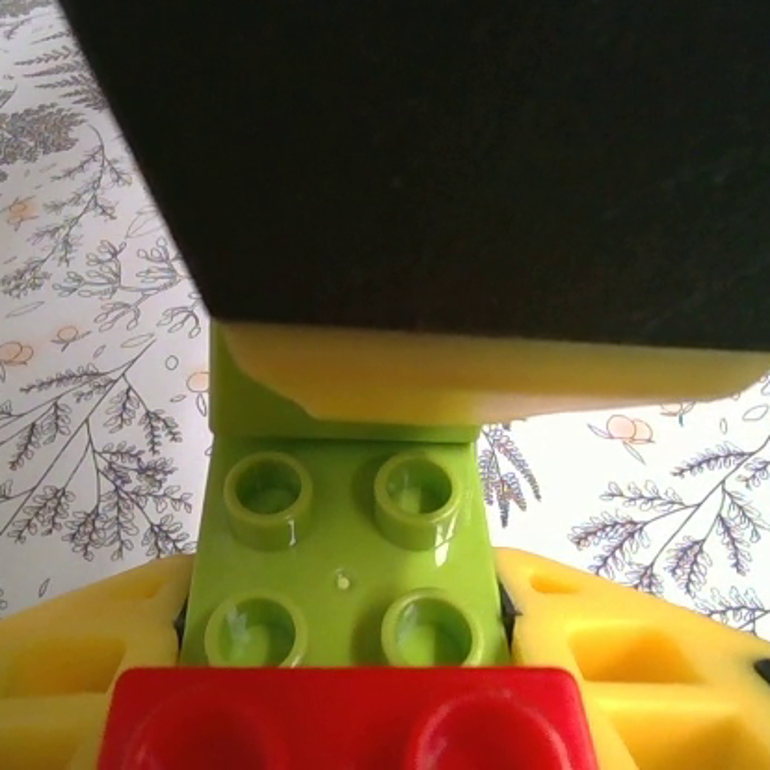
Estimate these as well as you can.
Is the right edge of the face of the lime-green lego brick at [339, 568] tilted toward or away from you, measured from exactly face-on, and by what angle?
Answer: 0°
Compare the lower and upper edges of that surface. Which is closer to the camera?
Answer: Lower
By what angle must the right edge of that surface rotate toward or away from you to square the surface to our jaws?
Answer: 0°
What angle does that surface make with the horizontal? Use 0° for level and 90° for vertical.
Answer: 1°
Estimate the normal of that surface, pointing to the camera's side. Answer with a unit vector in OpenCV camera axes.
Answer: [0.04, -0.66, -0.75]
